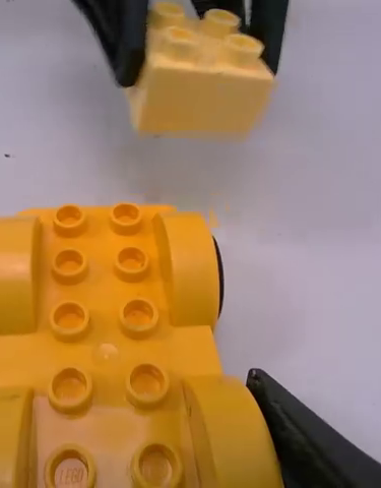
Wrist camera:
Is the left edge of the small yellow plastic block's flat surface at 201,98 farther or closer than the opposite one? closer
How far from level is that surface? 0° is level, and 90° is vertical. 86 deg
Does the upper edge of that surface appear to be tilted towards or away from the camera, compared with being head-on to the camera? towards
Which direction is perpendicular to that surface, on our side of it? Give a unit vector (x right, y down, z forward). (0.23, 0.73, -0.65)
